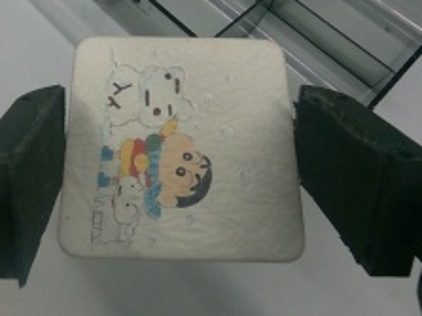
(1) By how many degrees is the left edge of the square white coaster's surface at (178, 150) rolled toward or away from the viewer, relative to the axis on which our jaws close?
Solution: 0°
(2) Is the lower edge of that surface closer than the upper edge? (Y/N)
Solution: Y
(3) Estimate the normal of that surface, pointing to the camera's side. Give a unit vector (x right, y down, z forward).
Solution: (0.16, -0.20, -0.97)
